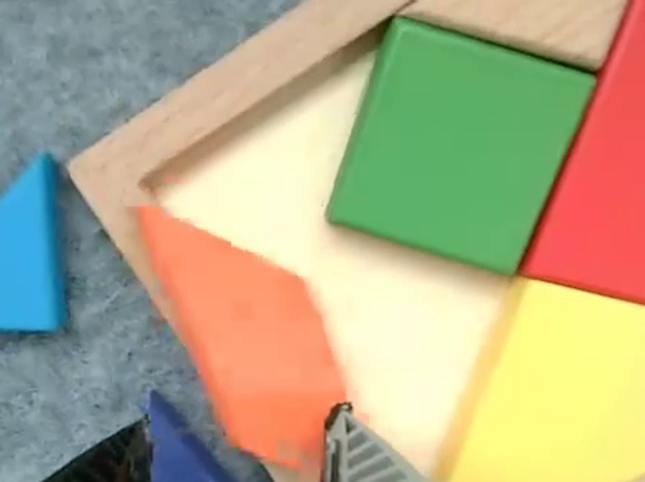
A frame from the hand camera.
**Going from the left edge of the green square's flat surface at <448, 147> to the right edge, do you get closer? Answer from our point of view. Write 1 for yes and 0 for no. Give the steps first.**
Normal (right, down, forward): (0.11, 0.16, -0.98)
Result: 0

